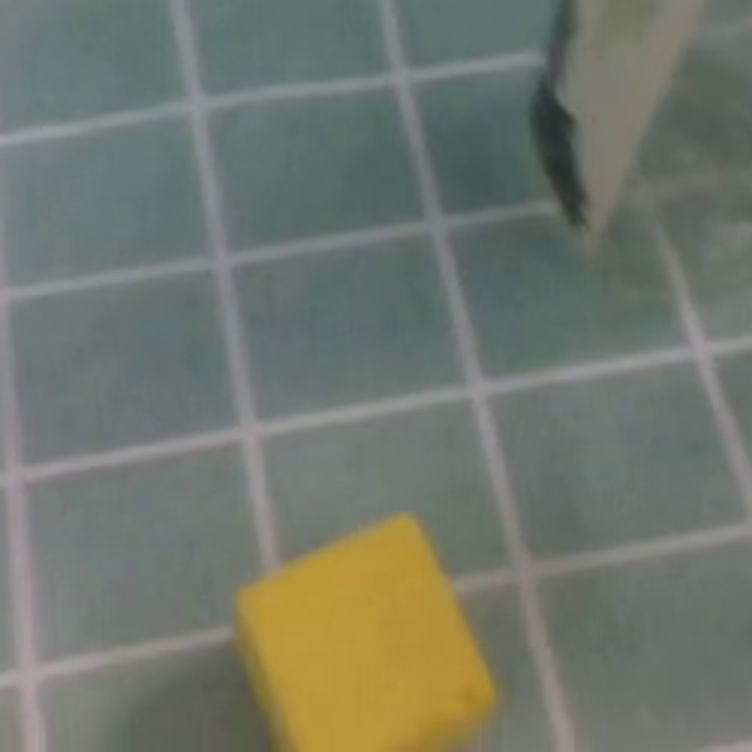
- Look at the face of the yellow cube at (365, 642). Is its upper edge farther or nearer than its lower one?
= Farther
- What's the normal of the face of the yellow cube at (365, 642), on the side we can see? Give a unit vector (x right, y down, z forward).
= x=0.04, y=-0.34, z=-0.94
